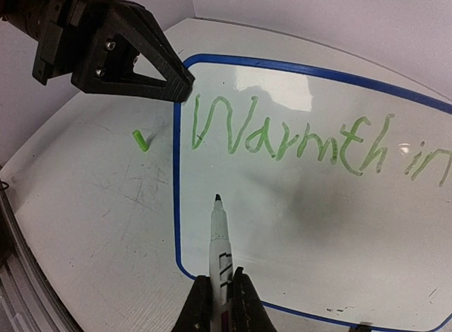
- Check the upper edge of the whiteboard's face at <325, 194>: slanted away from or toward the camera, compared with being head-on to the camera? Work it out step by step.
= Normal (right, down, forward): x=-0.35, y=0.38, z=-0.86
Result: toward the camera
